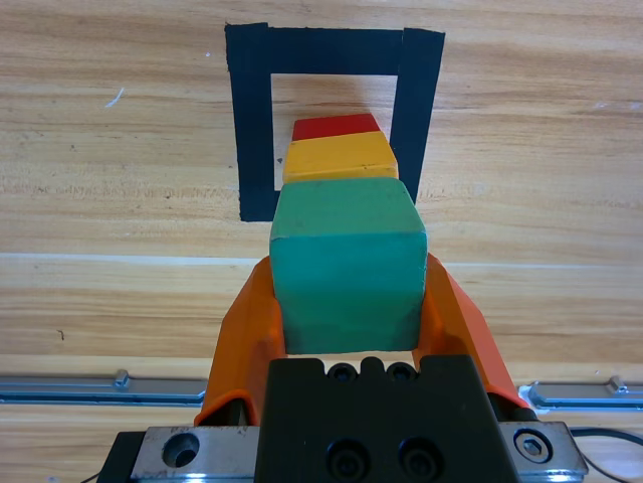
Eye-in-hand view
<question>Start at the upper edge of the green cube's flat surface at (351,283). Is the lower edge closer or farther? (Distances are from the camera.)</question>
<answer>farther</answer>
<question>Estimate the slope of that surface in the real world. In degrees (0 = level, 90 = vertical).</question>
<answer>6°</answer>
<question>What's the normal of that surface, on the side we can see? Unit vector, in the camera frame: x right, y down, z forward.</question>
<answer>(-0.01, 0.44, -0.90)</answer>
